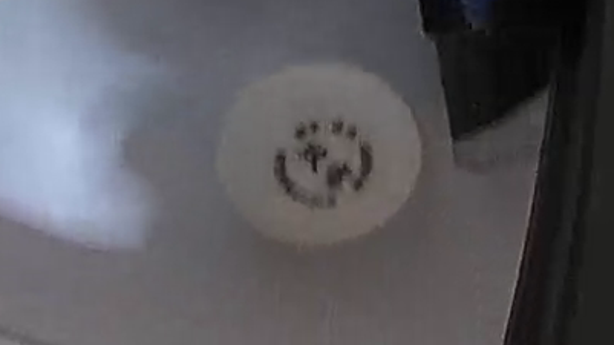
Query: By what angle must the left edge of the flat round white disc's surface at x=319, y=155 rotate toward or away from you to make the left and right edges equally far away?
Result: turn it toward me by 3°
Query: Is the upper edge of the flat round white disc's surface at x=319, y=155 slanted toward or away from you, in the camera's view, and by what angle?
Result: toward by 10°
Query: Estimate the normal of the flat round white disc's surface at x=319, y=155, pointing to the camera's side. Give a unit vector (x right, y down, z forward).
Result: (-0.06, 0.19, -0.98)
